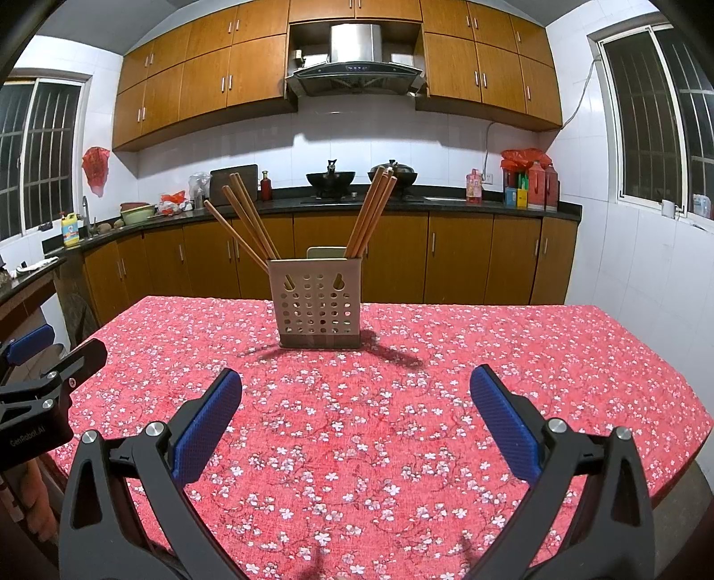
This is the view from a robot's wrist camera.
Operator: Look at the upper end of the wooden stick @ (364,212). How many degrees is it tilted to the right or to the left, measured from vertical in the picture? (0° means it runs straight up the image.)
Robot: 20 deg right
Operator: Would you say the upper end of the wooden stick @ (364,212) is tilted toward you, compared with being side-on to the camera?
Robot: yes
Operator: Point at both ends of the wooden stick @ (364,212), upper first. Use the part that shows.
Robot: (381,166) and (348,258)
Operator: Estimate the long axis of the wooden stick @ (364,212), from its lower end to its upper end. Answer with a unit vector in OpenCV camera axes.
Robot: (0.30, -0.73, -0.62)
